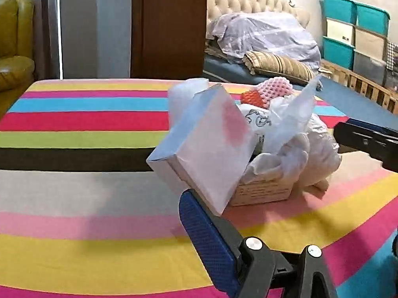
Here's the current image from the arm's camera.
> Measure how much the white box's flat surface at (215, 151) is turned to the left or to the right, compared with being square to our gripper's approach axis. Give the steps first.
Normal (right, down, forward): (0.67, -0.16, -0.73)
Fingers: (-0.44, -0.35, 0.83)
Result: right by 17 degrees
